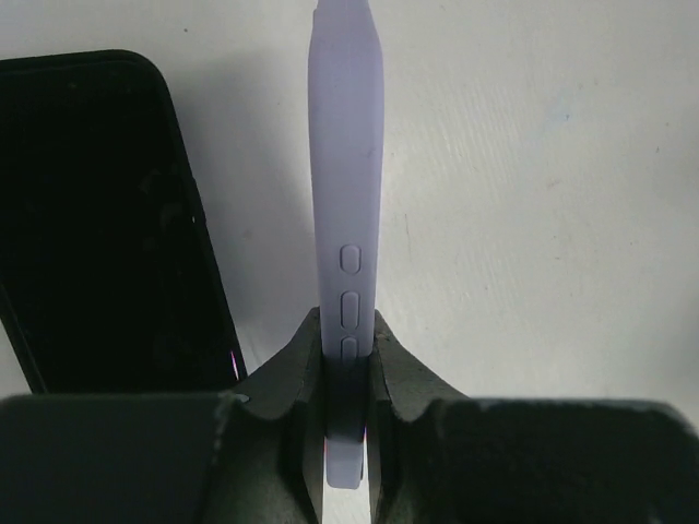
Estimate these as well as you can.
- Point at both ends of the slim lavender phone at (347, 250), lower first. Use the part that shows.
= (347, 488) and (347, 0)
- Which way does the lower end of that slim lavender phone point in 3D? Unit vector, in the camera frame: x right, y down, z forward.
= x=0.00, y=0.83, z=0.55
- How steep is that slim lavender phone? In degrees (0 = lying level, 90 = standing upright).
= 24 degrees
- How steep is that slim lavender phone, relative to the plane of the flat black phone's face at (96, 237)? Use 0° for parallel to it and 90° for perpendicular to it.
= 23 degrees
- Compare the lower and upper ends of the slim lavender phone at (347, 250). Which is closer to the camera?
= upper
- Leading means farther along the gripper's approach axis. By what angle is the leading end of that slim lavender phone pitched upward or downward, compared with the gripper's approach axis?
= up by 74 degrees
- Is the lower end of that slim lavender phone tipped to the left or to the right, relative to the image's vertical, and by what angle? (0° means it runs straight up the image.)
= 0 degrees
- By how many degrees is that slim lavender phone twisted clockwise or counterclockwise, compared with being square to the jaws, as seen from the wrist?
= CW by 1 degree
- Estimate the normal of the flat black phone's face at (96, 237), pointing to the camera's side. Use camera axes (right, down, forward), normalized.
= x=0.37, y=0.14, z=-0.92
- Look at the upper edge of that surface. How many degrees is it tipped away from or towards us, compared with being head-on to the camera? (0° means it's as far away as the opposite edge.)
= towards by 5 degrees
